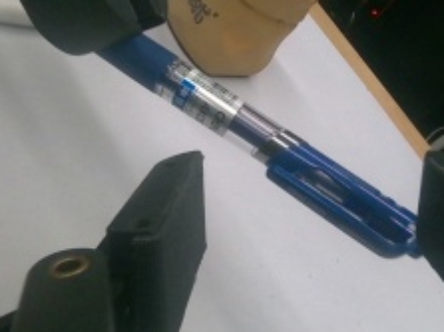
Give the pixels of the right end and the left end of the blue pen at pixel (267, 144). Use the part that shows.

(419, 254) and (112, 32)

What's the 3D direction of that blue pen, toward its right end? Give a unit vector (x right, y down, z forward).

[0.81, 0.59, -0.07]

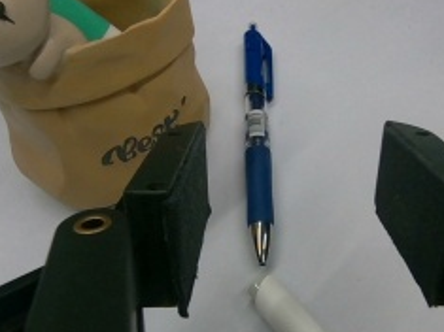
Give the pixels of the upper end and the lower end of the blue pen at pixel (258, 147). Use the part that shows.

(257, 25) and (260, 265)

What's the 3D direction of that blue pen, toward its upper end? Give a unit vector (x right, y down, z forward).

[0.04, -0.80, 0.59]

